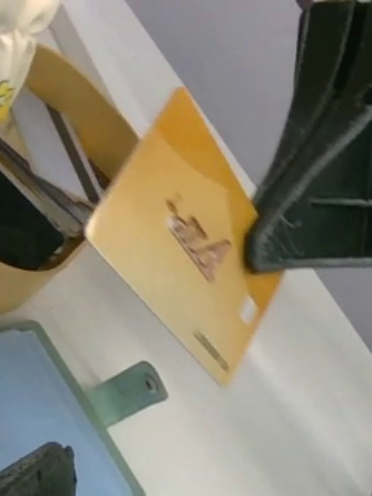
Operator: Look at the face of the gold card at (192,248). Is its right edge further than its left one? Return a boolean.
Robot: True
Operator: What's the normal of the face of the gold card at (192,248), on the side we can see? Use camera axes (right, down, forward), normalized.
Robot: x=0.77, y=0.04, z=-0.64
